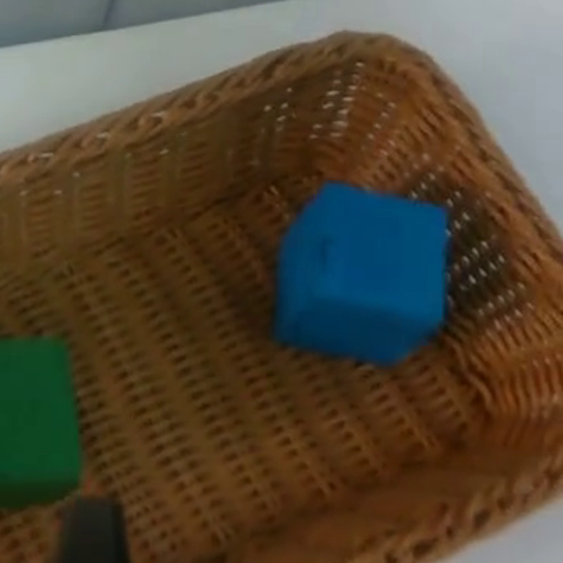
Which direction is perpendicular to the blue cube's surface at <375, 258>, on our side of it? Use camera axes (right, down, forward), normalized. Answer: x=0.32, y=-0.39, z=-0.86
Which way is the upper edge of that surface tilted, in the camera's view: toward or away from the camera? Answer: away from the camera
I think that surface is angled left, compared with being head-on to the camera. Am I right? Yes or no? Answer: no
